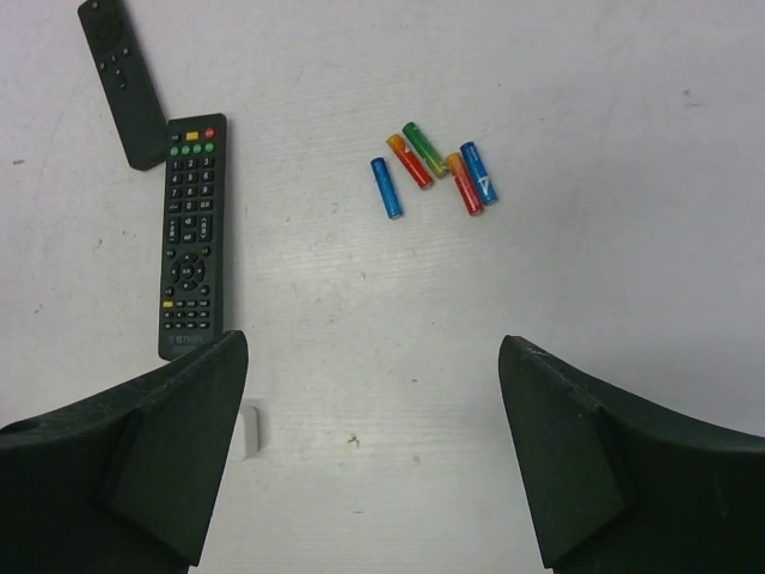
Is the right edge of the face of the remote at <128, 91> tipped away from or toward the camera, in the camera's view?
Toward the camera.
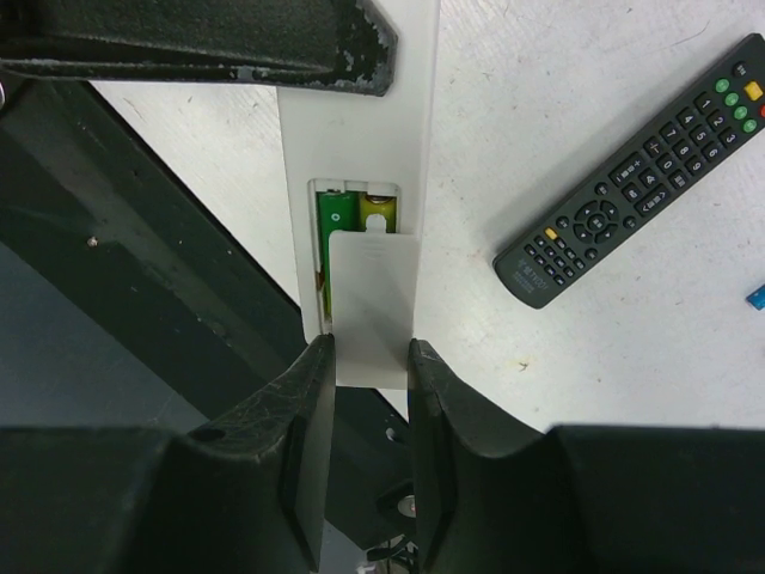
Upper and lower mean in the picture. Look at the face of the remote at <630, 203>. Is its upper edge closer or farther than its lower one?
Closer.
